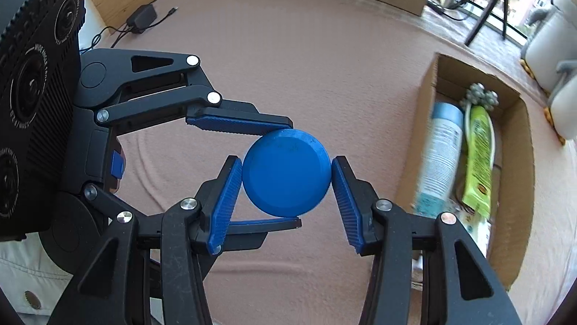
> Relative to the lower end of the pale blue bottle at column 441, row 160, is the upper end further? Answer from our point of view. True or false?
true
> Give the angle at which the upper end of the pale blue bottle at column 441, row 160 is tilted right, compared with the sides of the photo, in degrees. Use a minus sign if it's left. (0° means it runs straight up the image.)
12
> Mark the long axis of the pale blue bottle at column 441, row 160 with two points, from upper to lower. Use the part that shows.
column 449, row 103 and column 425, row 216
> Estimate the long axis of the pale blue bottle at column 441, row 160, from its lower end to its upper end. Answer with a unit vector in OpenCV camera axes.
[0.52, -0.81, 0.28]
